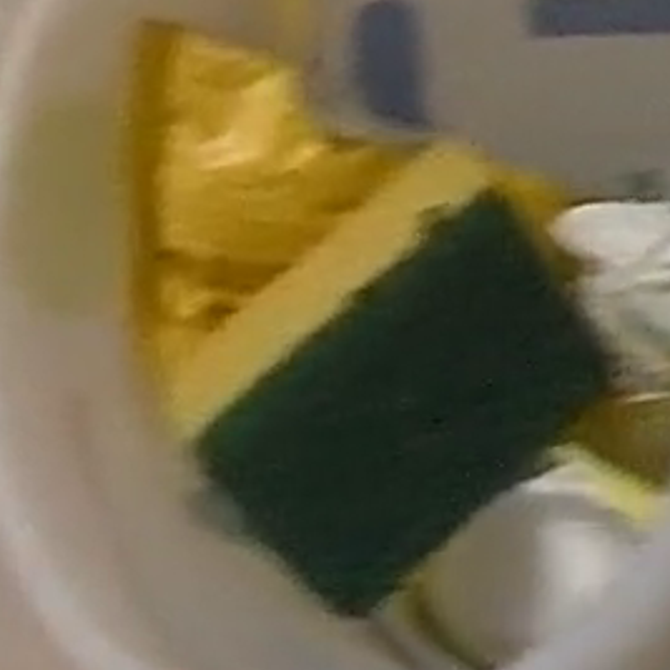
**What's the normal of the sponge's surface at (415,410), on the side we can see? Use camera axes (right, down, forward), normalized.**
[0.29, 0.43, -0.85]

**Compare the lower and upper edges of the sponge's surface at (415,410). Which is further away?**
Lower.

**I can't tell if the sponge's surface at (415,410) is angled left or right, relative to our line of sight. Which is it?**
Right.

